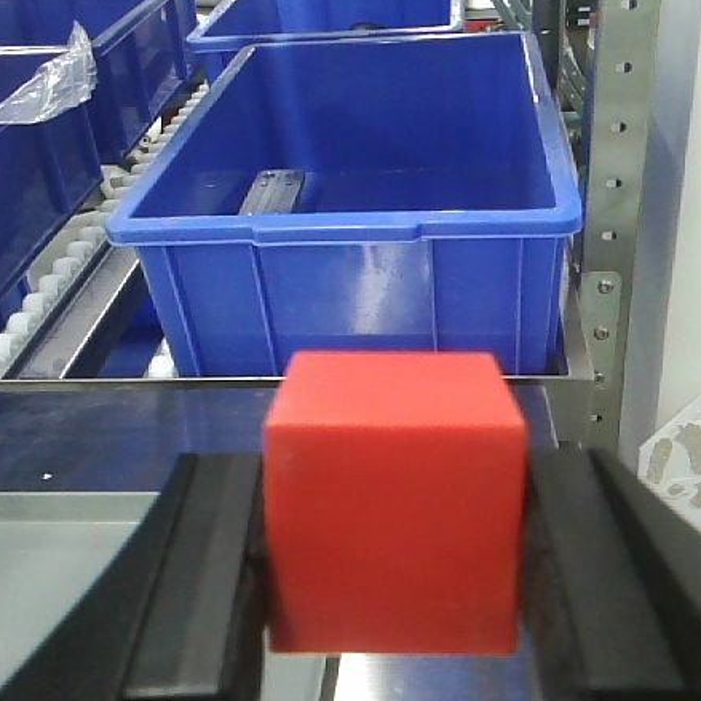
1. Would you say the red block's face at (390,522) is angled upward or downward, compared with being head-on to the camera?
down
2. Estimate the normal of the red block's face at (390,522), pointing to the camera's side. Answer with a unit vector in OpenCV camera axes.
[0.04, 0.48, -0.88]
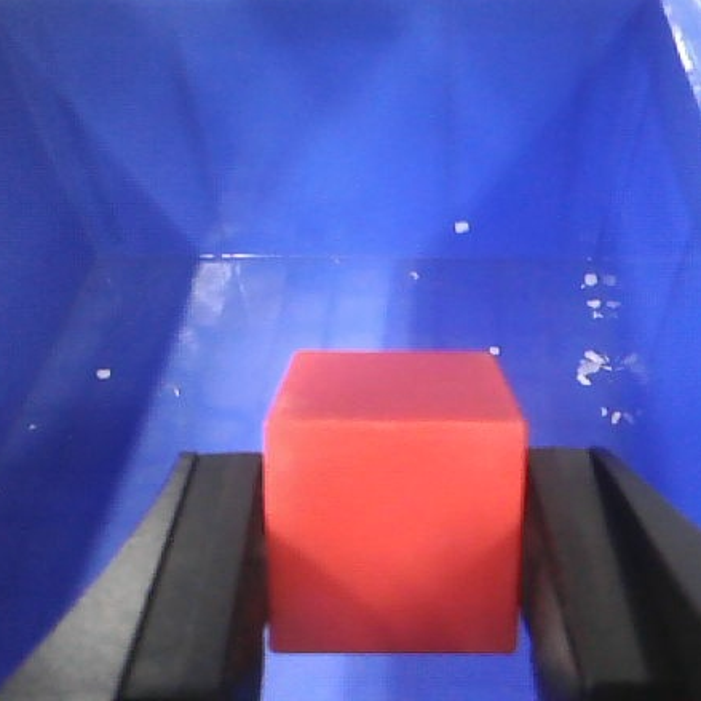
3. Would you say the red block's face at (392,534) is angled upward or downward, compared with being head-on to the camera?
down
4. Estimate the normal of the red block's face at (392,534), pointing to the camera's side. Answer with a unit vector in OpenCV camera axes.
[-0.04, 0.29, -0.96]
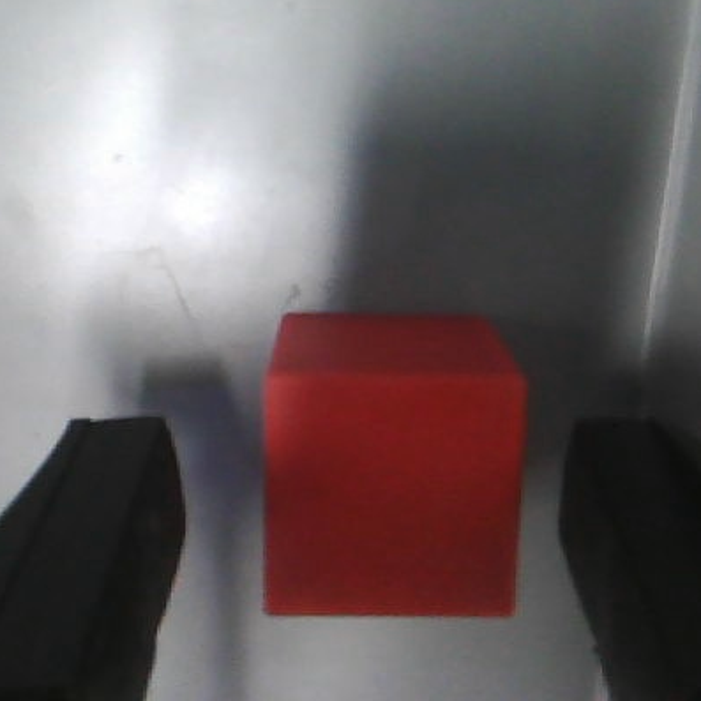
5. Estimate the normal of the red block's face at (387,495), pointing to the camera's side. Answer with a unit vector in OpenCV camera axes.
[-0.03, 0.22, -0.98]
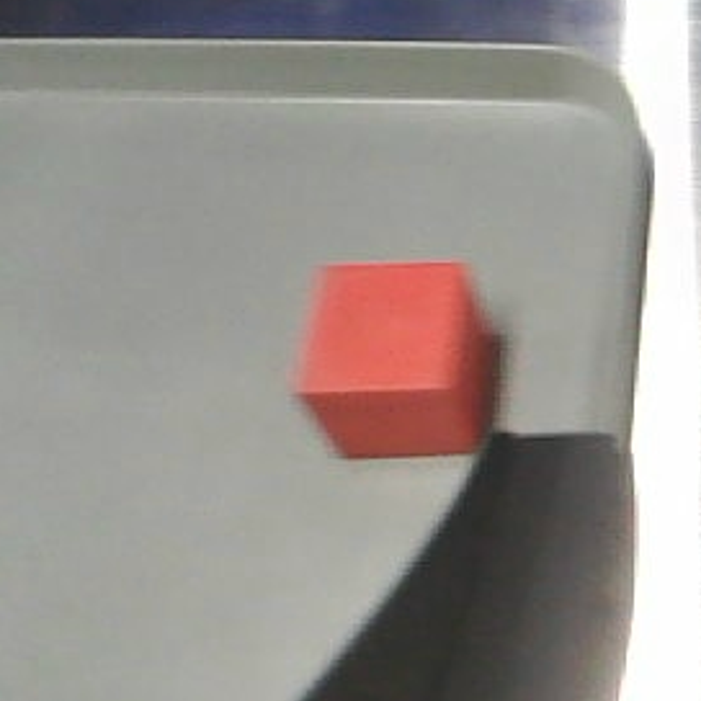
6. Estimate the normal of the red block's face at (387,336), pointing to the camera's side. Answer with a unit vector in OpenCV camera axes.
[-0.21, -0.49, -0.84]
